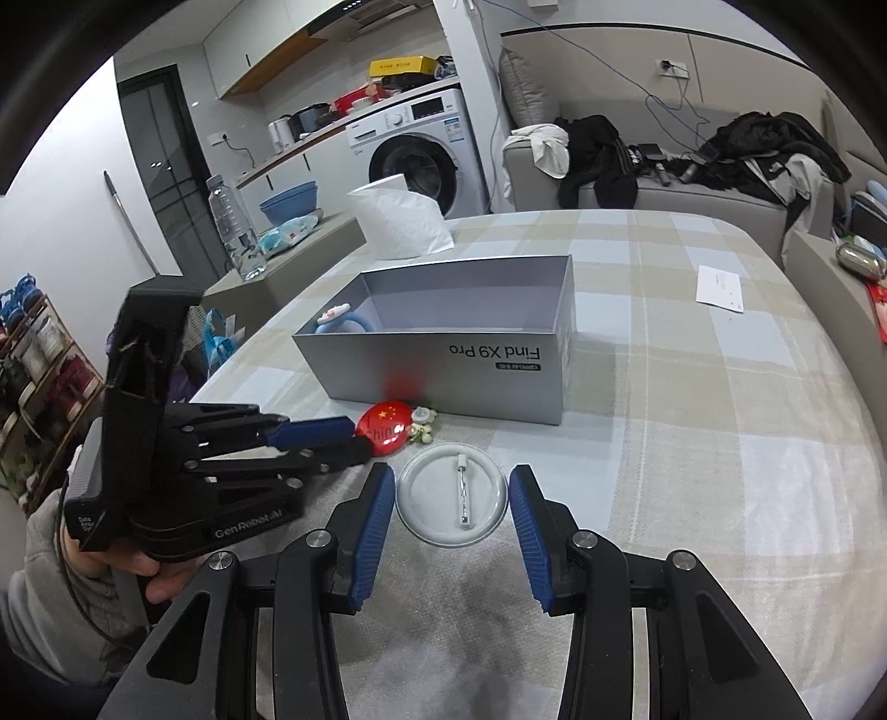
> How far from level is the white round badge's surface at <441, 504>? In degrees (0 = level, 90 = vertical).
22 deg
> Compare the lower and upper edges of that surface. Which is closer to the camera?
the lower edge
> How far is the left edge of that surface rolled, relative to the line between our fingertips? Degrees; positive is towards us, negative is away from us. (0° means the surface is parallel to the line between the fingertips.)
4
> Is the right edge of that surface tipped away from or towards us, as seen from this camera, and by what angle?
away from us by 2 deg
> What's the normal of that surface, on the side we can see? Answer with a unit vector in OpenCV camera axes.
[0.04, -0.63, -0.77]
